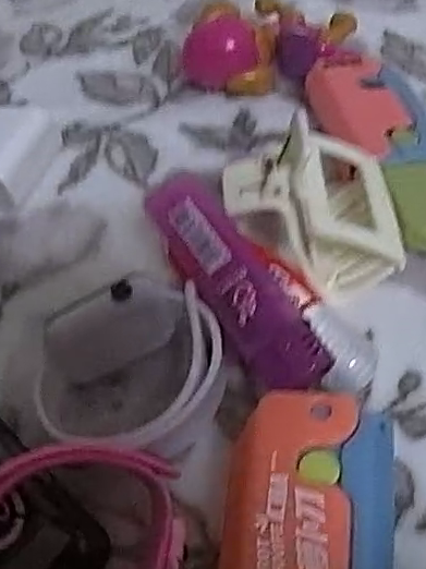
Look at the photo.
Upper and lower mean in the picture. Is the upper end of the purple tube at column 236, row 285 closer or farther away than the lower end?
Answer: Farther away
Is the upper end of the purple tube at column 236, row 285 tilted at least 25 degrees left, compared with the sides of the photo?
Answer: Yes
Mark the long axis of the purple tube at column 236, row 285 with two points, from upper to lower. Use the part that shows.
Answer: column 163, row 183 and column 307, row 391
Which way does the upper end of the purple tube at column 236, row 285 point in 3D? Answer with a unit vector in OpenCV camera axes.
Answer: (-0.48, -0.73, 0.49)
